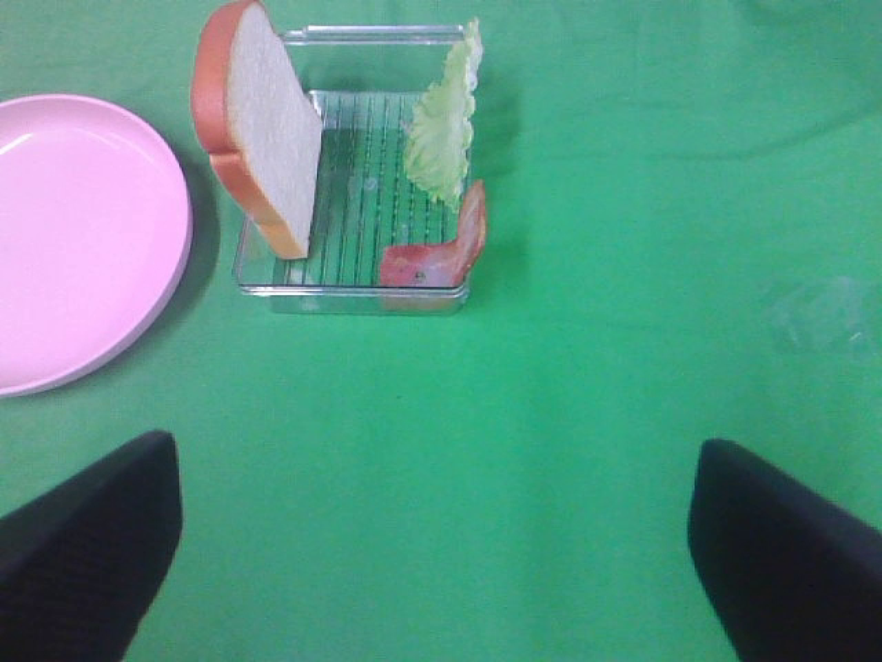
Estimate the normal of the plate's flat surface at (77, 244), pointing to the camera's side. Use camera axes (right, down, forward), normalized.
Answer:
[-0.07, -0.32, -0.94]
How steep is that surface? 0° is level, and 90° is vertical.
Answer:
3 degrees.
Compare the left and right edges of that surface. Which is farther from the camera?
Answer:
Left.
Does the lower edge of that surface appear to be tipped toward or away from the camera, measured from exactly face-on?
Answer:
Toward.
